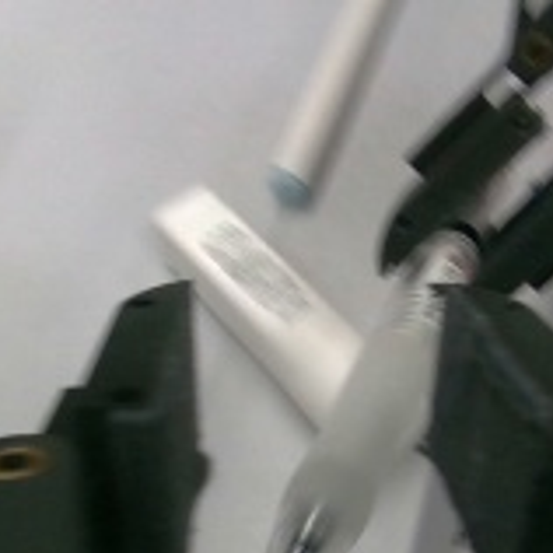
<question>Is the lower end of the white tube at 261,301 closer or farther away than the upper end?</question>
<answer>closer</answer>
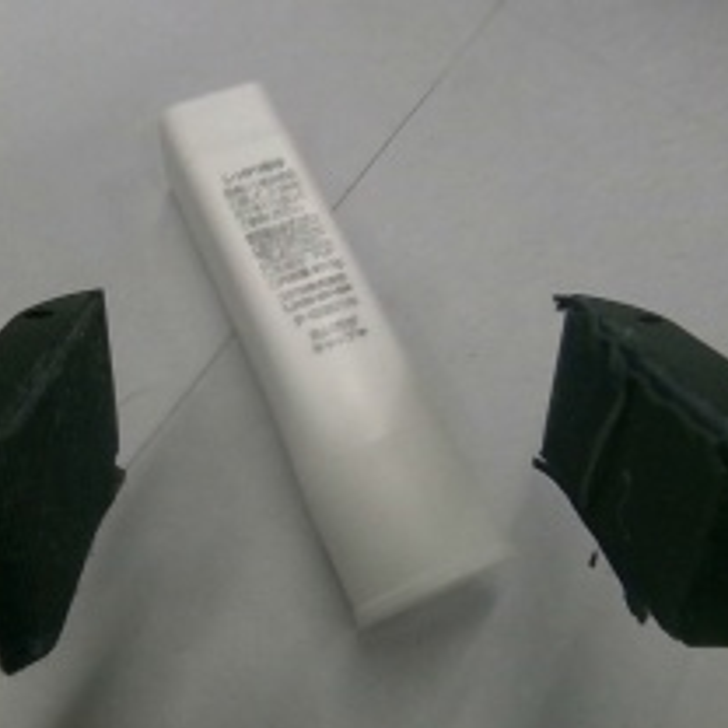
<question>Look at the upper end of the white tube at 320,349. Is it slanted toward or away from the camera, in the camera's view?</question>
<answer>away from the camera</answer>
